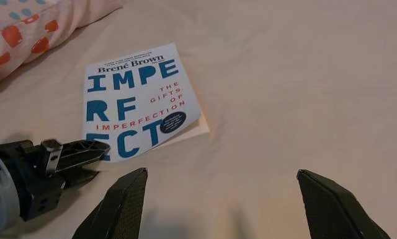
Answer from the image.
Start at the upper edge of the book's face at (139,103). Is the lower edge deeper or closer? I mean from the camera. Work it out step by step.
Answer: Normal (right, down, forward): [-0.07, -0.69, -0.72]
Result: closer
